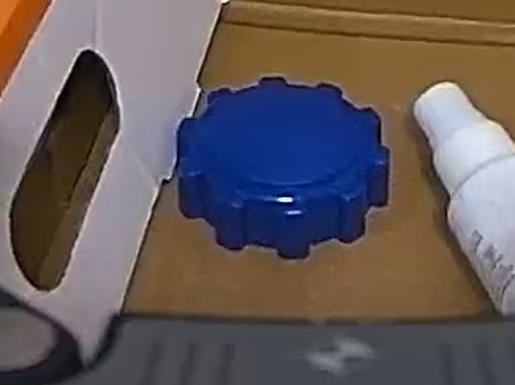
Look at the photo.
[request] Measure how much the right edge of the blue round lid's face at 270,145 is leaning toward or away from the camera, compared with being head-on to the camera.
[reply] Toward the camera by 2°.
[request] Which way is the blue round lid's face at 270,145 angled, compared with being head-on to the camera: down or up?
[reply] Up.
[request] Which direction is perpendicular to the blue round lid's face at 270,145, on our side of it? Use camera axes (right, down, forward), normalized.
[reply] x=-0.03, y=-0.69, z=-0.72
